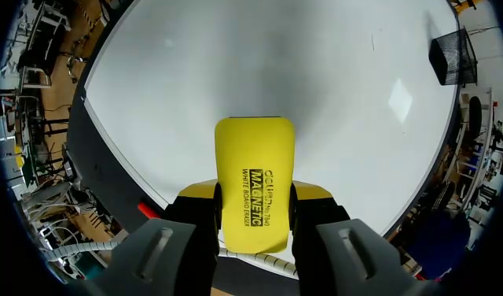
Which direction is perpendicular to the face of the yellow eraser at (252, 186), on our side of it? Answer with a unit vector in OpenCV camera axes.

(-0.02, 0.15, -0.99)

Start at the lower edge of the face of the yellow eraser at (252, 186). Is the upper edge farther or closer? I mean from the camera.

Closer.

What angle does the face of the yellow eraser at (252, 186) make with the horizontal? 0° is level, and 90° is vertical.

7 degrees.

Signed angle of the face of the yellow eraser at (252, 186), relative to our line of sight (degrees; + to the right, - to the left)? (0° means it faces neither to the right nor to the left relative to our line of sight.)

-1

